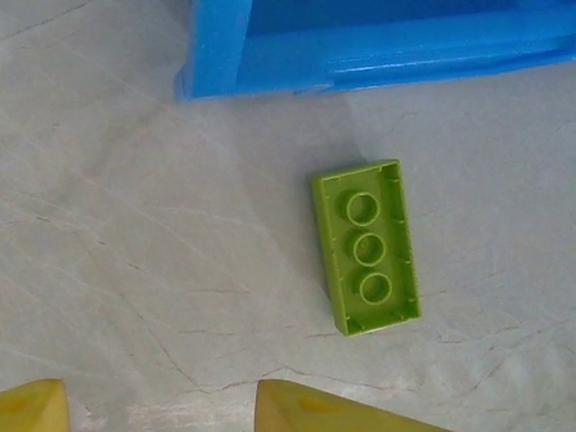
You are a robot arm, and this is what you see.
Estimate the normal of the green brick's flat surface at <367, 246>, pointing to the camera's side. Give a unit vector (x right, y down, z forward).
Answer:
[0.25, 0.13, -0.96]
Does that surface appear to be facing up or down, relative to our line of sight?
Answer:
down
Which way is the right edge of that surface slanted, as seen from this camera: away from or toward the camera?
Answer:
away
